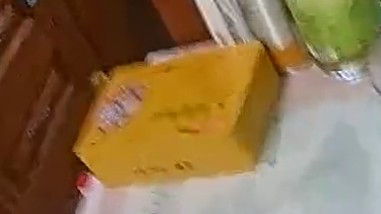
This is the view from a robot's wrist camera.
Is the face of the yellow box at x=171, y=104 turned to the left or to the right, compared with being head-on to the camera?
To the left
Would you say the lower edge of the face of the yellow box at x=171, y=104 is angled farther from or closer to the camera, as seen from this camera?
Closer to the camera
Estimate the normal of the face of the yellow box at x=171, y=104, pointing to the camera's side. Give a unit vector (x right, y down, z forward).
(-0.49, -0.65, -0.57)
